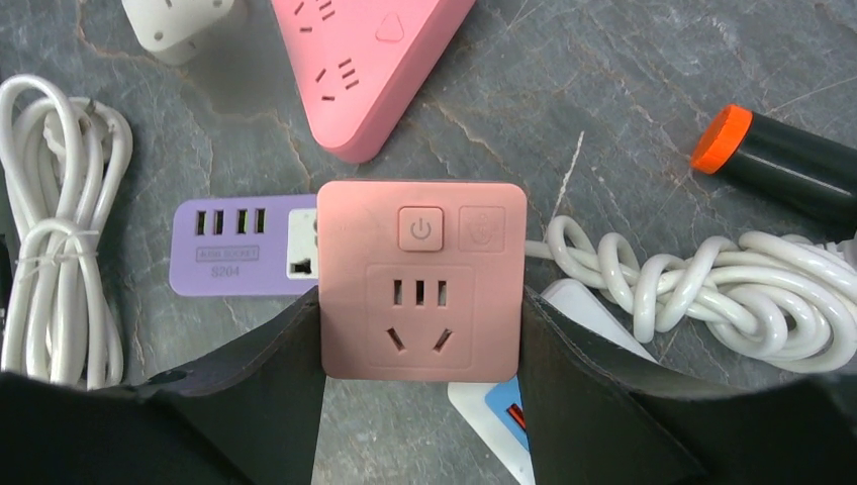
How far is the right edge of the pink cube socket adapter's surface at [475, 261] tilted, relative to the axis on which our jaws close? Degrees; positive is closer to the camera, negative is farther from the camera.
0
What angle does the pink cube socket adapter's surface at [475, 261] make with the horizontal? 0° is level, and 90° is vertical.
10°
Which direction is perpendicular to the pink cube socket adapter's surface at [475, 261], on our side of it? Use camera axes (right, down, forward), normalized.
x=0.00, y=-0.02, z=-1.00
